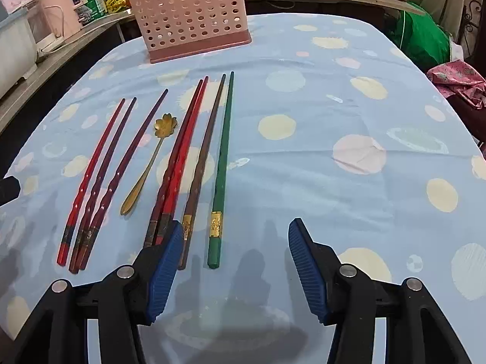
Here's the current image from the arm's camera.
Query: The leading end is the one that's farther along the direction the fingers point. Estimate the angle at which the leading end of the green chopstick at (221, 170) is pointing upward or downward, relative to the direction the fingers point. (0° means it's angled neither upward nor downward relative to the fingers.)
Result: 36° up.
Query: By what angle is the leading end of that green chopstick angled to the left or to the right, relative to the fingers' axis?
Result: 3° right.
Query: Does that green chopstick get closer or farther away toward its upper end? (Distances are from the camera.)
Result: Farther away.
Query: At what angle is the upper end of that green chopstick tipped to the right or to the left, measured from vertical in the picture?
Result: 6° right.
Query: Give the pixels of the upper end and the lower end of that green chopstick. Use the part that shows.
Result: (232, 71) and (212, 268)
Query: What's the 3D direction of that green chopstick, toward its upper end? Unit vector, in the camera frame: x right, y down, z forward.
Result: (0.02, -0.81, 0.59)
